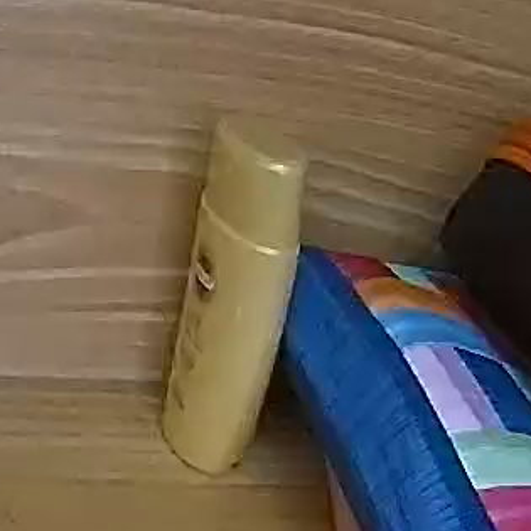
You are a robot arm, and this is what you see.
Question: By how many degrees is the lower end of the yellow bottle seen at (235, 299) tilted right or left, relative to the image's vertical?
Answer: Left by 10 degrees.

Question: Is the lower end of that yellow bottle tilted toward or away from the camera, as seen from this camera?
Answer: Away.

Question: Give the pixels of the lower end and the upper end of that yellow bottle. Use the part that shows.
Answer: (198, 471) and (260, 124)

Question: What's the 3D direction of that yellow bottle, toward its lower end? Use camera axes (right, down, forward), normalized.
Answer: x=-0.20, y=0.90, z=0.40

